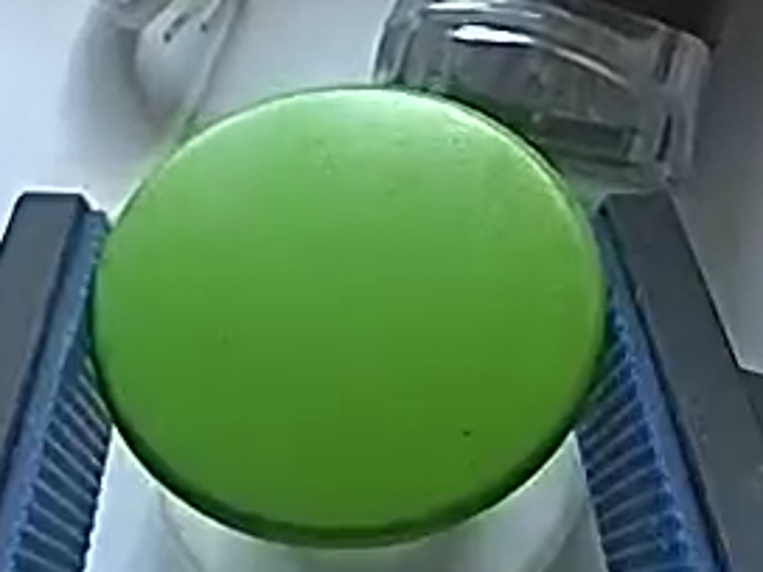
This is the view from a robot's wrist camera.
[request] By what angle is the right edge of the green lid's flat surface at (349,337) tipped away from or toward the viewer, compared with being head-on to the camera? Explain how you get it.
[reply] Normal (right, down, forward): x=-0.08, y=-0.38, z=-0.92
Result: Toward the viewer by 6°
